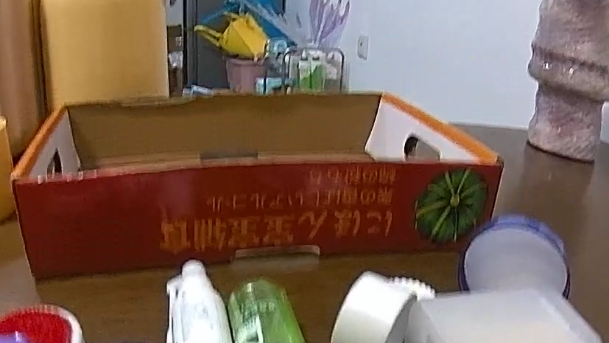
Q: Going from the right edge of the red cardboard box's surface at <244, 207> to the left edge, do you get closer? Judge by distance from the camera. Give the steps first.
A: Normal (right, down, forward): [0.26, 0.37, -0.89]
Result: Yes
